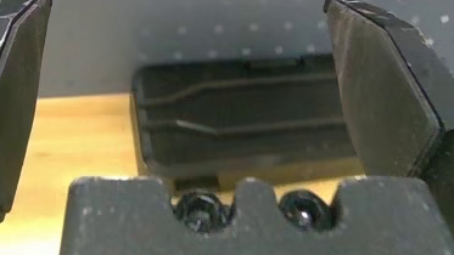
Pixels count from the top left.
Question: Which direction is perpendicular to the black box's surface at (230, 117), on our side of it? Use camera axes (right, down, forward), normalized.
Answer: (0.19, -0.54, -0.82)

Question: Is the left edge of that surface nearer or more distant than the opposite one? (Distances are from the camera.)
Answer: nearer

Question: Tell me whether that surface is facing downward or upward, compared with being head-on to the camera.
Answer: upward

